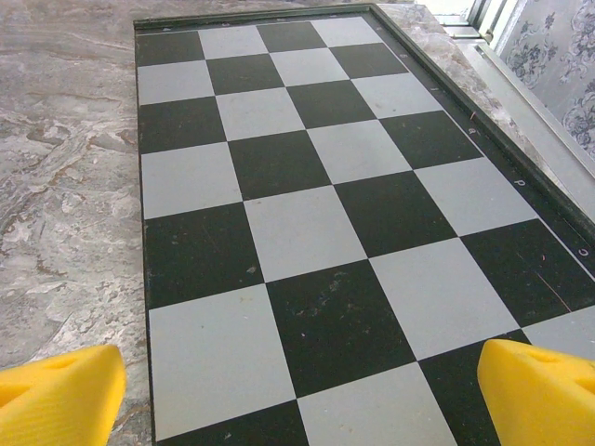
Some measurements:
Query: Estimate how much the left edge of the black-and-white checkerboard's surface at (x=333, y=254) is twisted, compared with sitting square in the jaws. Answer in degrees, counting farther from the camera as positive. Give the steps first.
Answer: Normal (right, down, forward): (0.04, -0.62, -0.79)
Line between the fingertips: (1.00, -0.02, -0.01)
Result: -3
